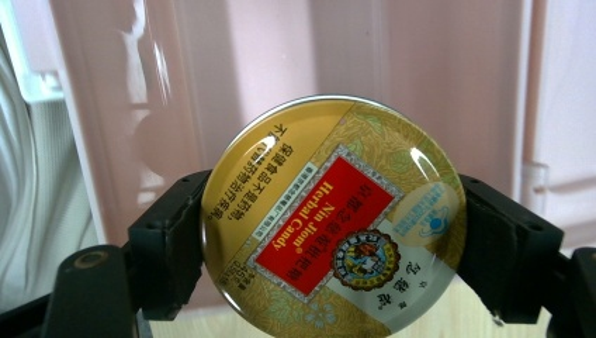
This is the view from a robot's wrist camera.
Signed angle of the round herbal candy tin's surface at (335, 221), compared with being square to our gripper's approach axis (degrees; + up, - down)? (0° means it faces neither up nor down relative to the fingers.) 6
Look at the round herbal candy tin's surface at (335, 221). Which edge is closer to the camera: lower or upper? Upper.
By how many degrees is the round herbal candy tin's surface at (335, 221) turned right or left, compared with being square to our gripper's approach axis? 1 degree left.
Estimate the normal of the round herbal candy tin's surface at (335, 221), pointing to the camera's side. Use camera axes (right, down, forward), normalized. [-0.01, 0.22, -0.98]
